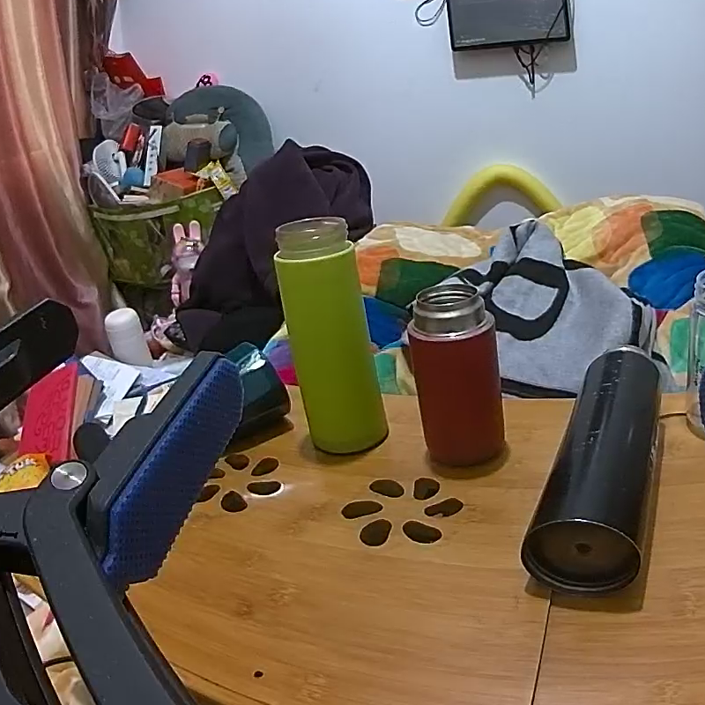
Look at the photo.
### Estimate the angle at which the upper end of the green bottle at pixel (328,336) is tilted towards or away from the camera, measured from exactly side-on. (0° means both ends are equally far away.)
towards by 20°

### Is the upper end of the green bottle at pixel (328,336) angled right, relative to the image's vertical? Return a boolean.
false

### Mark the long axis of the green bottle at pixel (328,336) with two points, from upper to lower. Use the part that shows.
(311,218) and (350,453)

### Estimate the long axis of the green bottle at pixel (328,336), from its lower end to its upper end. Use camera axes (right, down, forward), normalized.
[-0.14, -0.92, -0.37]

